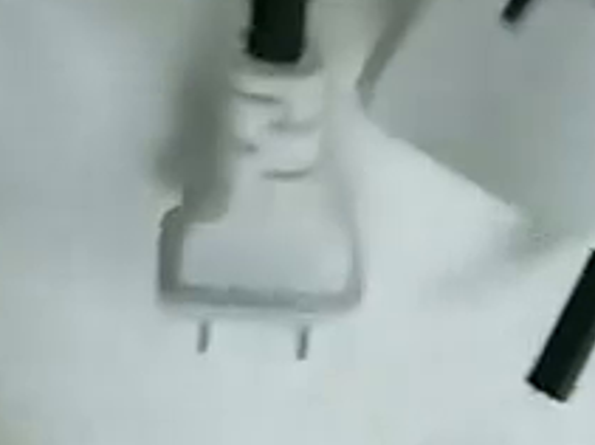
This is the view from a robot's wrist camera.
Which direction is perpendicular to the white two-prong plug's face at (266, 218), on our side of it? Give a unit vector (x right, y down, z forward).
[-0.07, 0.49, -0.87]

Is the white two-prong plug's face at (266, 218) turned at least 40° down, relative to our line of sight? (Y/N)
N

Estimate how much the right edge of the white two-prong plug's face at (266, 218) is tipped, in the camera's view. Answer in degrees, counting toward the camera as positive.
6

